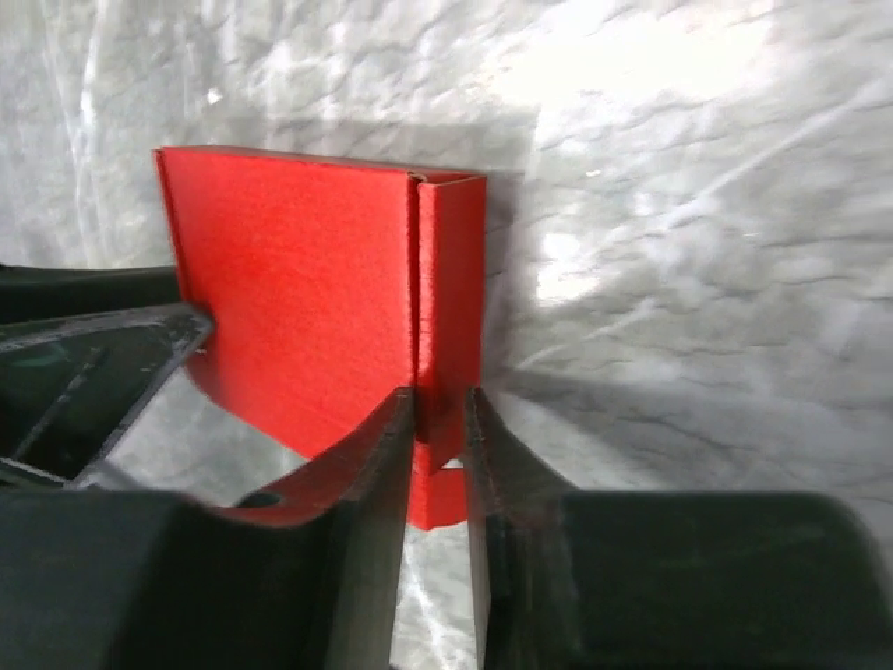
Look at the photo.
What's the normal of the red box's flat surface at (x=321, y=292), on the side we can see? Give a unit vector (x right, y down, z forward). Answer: (-0.63, 0.31, -0.72)
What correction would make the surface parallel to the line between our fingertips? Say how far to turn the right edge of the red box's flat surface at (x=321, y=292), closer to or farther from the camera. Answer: Turn it 37 degrees farther from the camera.
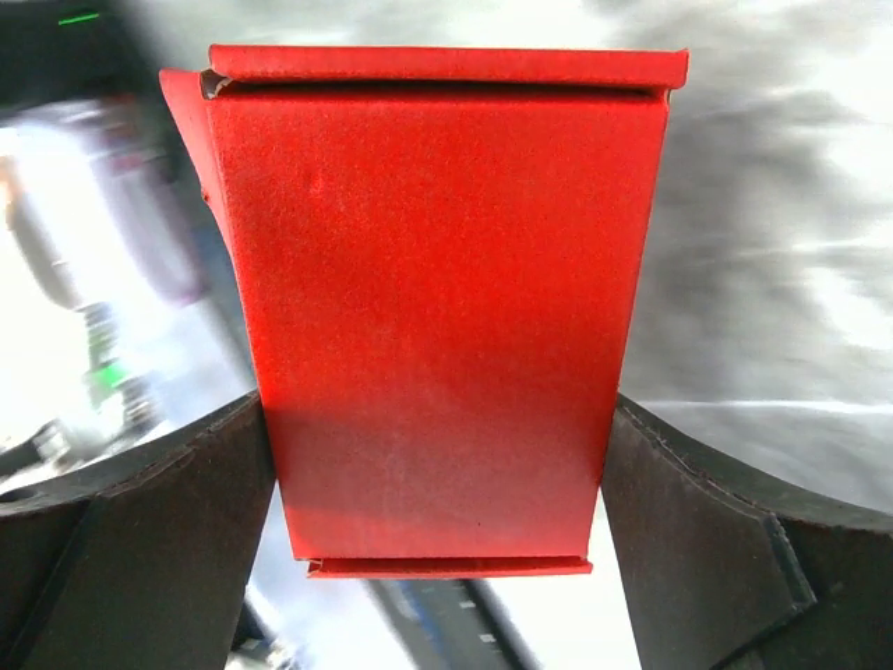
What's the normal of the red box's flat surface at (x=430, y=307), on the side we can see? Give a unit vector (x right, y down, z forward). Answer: (-0.01, 0.48, -0.88)
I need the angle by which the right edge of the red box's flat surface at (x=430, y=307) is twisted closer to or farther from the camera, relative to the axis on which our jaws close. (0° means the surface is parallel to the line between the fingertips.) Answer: 1 degree farther from the camera.
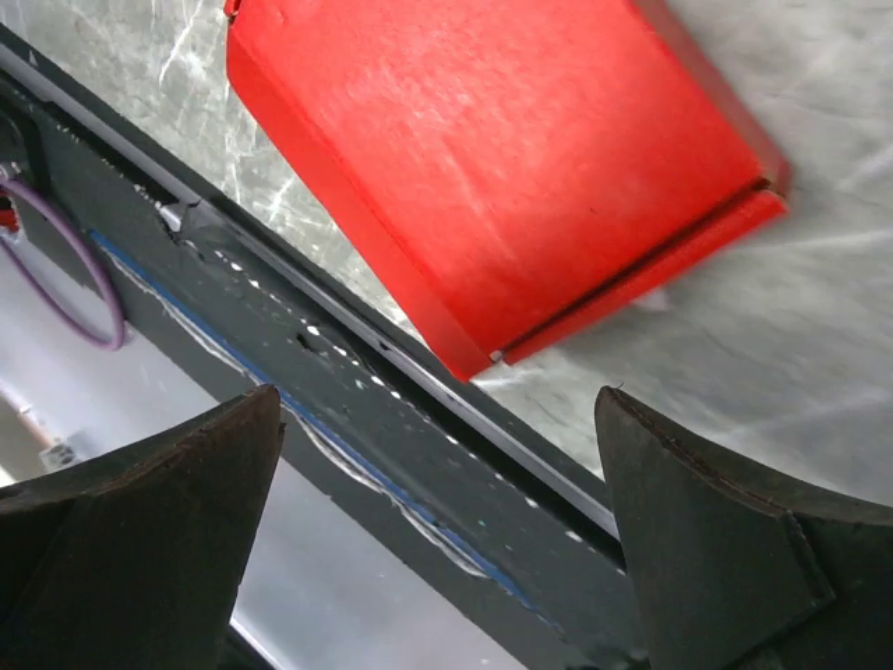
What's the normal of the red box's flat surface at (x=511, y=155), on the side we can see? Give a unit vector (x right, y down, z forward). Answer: (-0.55, 0.46, -0.70)
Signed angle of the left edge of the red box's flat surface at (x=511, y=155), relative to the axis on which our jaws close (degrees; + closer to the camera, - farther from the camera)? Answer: -32
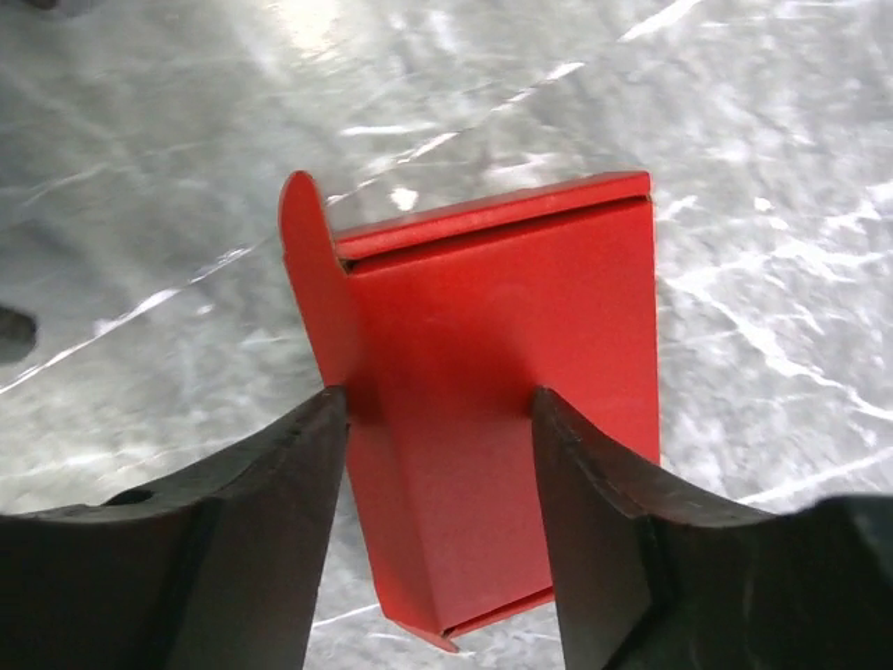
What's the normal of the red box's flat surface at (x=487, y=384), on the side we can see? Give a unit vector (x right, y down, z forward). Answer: (0.30, 0.32, -0.90)
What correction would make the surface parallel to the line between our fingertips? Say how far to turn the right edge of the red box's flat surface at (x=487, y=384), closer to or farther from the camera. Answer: Turn it 19 degrees closer to the camera.
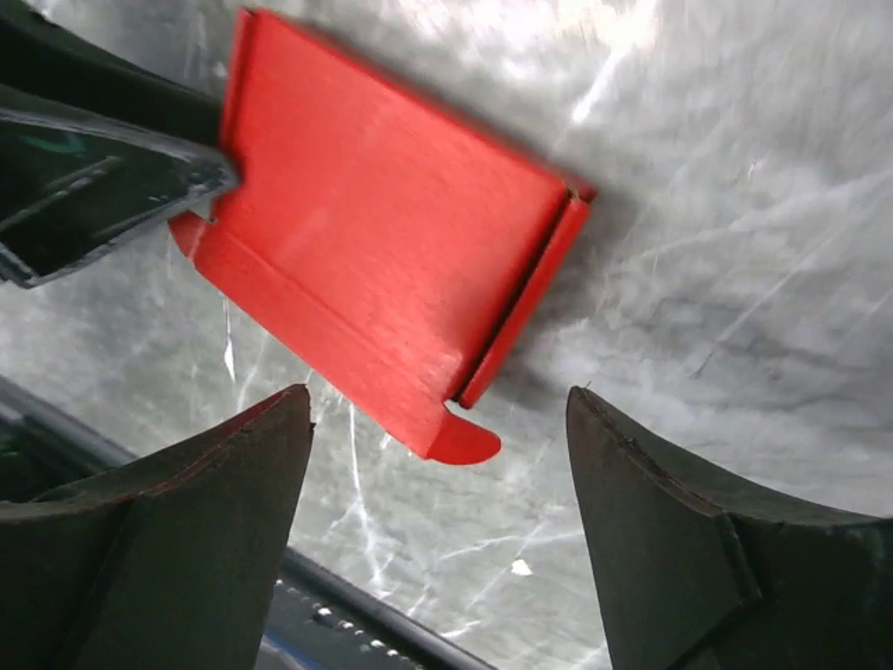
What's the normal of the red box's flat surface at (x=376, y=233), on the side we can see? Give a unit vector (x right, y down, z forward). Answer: (-0.48, 0.26, -0.84)
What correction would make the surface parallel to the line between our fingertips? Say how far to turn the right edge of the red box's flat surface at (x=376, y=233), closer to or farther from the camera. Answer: Turn it 27 degrees farther from the camera.
